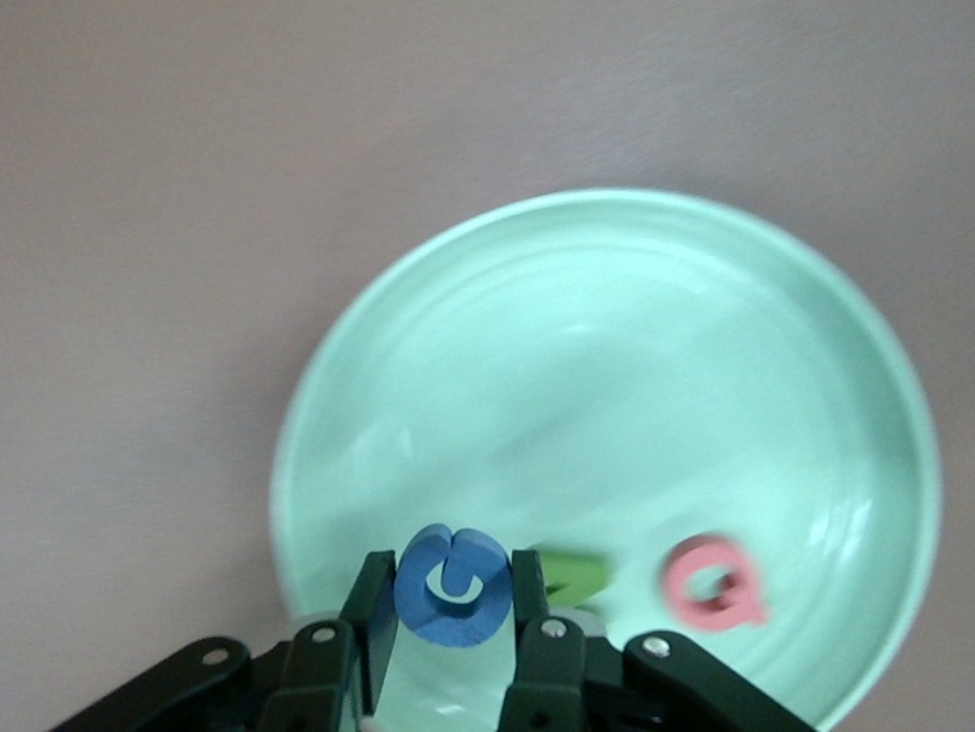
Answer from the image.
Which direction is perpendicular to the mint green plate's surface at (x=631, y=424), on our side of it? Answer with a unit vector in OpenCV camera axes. [-0.05, 0.14, -0.99]
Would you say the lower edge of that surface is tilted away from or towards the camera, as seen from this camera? Away from the camera
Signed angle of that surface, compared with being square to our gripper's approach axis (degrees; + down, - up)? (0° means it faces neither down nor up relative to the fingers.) 1
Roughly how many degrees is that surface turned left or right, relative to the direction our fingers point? Left by 3°
